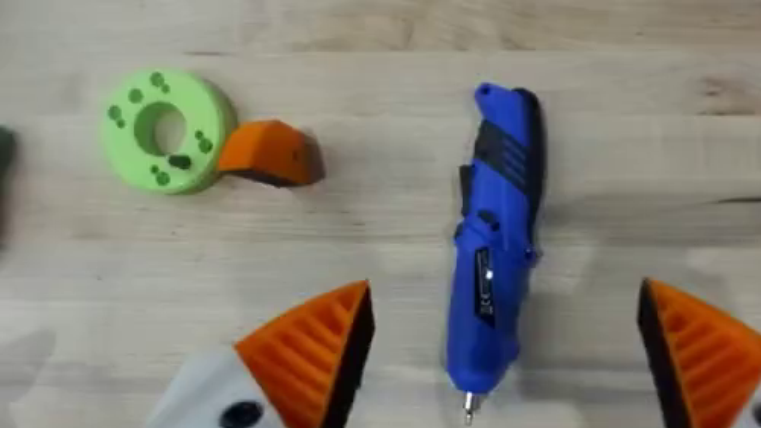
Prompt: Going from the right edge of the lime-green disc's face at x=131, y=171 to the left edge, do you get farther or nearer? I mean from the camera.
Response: Farther

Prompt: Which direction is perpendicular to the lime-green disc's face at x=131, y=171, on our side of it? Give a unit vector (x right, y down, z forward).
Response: [-0.24, -0.06, -0.97]

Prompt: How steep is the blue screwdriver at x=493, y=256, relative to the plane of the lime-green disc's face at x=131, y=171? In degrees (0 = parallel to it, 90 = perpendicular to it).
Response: 3°

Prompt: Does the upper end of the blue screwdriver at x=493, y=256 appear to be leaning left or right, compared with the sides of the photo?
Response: Right

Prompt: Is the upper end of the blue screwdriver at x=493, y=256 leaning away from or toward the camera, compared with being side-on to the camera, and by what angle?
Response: 2° away

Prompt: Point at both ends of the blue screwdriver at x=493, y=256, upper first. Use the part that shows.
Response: x=517, y=87 and x=469, y=424

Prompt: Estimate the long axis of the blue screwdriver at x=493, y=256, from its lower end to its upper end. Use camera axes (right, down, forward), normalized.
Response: [0.15, -0.99, 0.08]

